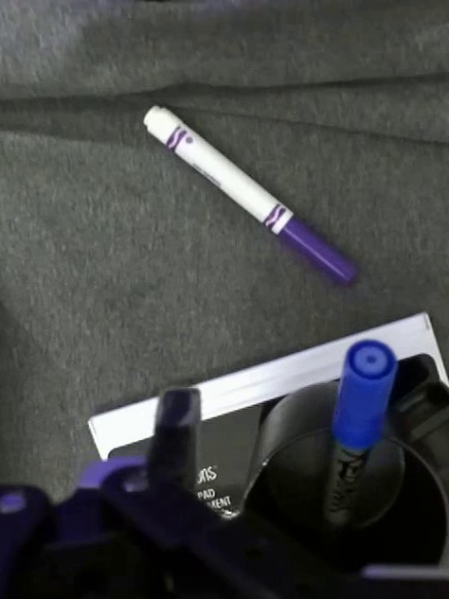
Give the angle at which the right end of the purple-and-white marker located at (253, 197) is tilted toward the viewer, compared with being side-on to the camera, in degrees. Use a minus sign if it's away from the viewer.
5
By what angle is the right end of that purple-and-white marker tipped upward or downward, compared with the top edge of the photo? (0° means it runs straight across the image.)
downward by 39 deg
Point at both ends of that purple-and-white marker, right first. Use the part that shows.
(353, 279) and (148, 111)
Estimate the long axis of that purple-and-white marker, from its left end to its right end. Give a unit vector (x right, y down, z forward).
(0.78, 0.63, -0.03)
